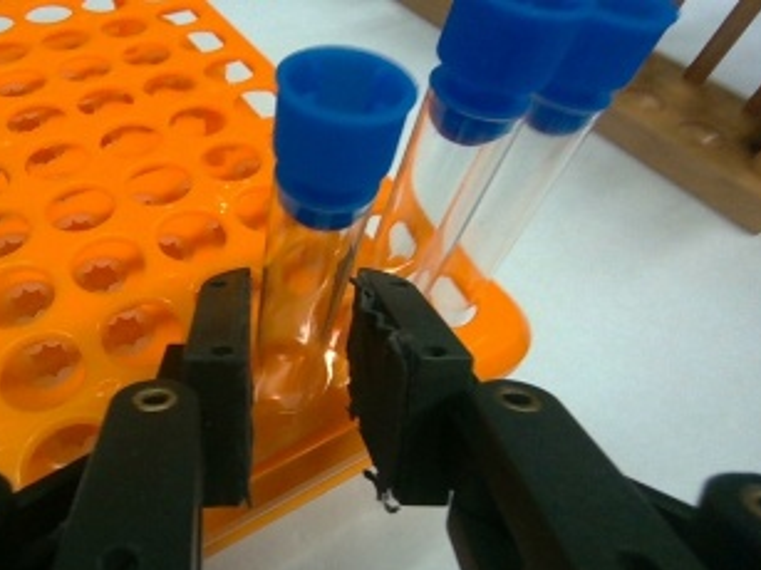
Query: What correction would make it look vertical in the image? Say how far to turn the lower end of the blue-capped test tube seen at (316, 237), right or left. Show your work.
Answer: Ends: lower (278, 410); upper (357, 49)
Result: turn it right by 12 degrees
